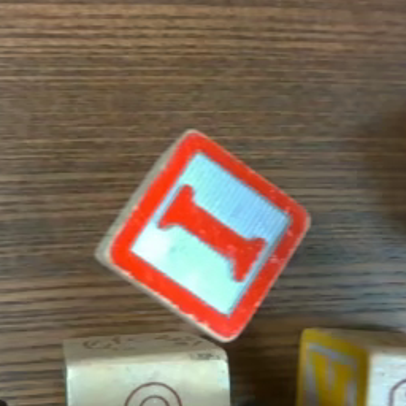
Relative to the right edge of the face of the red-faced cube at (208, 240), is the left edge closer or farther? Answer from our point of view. closer
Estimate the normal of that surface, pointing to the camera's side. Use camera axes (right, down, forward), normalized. (0.23, -0.08, -0.97)
